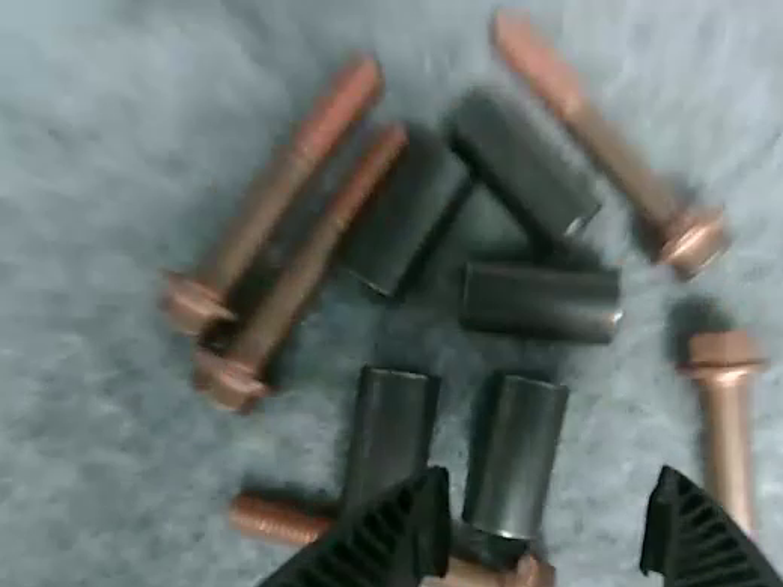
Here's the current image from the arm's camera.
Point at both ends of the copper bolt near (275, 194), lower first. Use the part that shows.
(176, 329) and (374, 59)

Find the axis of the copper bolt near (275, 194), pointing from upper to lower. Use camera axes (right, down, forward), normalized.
[-0.58, 0.81, -0.04]

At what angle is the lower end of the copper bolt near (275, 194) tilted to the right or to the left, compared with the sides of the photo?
36° left.

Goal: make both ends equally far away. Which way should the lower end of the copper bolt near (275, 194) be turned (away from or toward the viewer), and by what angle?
Turn it 4° away from the viewer.

